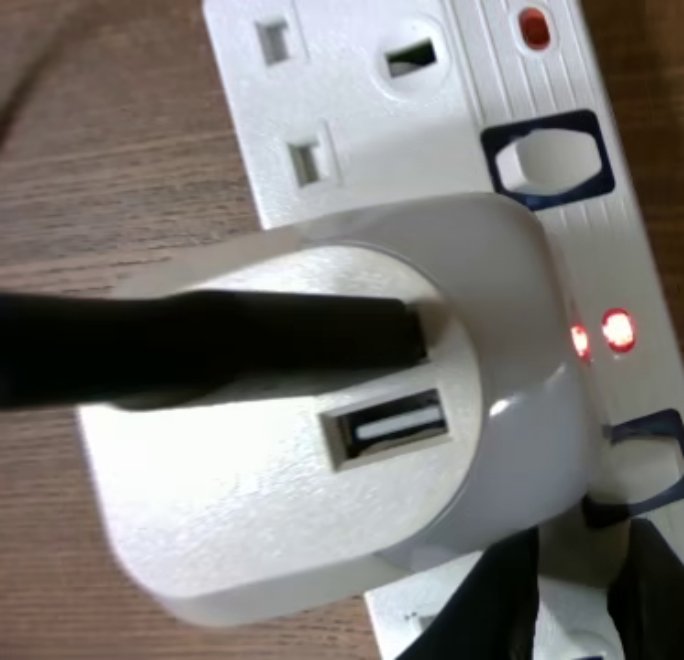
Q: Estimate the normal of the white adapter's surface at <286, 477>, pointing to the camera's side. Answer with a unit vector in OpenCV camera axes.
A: [-0.45, 0.09, -0.89]
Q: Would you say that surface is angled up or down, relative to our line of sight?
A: Down
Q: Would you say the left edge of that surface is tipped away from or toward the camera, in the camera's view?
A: Away from the camera
